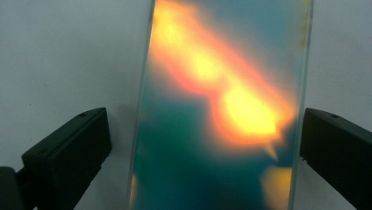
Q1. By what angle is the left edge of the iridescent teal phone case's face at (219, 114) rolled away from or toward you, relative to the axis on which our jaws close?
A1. Away from me by 1°

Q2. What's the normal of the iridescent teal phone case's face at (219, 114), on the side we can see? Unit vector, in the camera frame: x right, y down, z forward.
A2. x=-0.01, y=-0.03, z=-1.00

